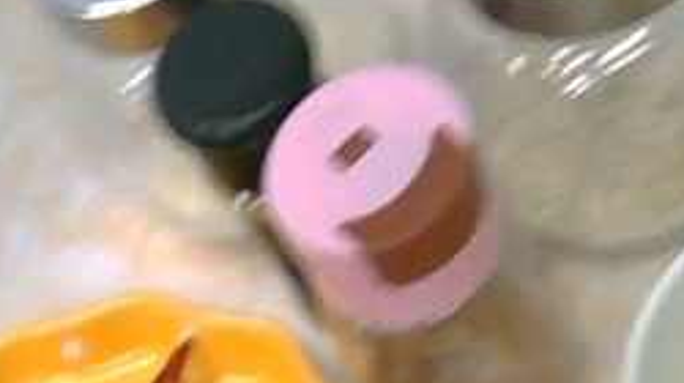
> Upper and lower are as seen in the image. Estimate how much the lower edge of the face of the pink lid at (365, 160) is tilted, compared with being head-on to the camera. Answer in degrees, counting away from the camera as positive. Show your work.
Normal (right, down, forward): (-0.29, -0.53, -0.80)
Result: -35
